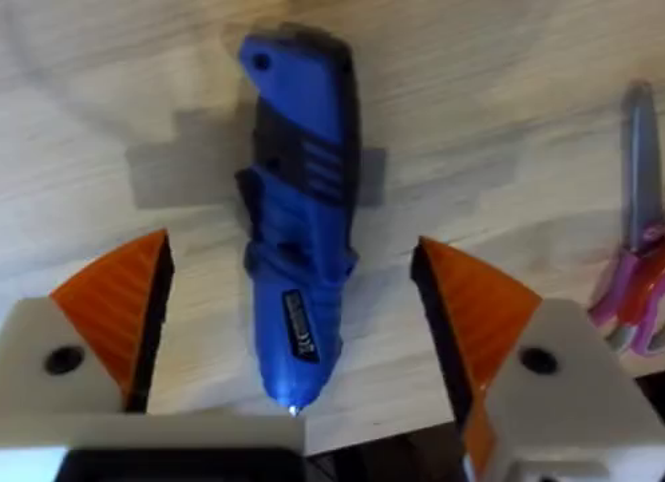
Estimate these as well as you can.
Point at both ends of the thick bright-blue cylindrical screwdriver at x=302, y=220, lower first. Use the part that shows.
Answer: x=297, y=413 and x=307, y=24
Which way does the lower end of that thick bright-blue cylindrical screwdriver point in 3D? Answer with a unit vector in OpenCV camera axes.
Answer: [-0.05, 0.87, 0.50]
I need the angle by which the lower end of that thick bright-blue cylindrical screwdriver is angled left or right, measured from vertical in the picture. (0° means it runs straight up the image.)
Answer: Left by 1°.
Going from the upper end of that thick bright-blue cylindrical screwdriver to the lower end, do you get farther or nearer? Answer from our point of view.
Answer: Farther.
